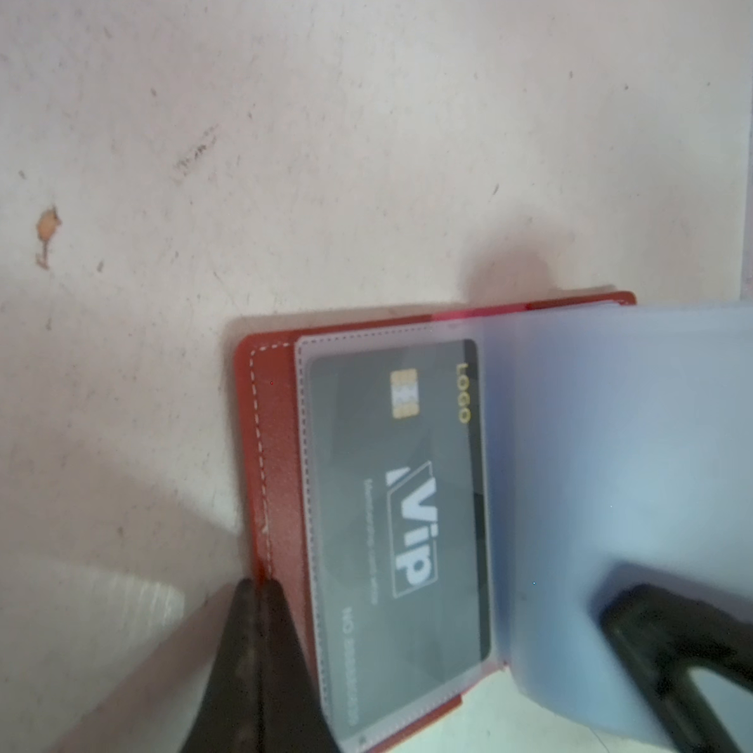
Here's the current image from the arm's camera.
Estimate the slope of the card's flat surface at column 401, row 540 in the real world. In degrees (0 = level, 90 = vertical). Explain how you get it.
Normal (right, down, forward): [0.63, 0.05, -0.78]
Up: [0.66, 0.05, -0.75]
Result: 2°
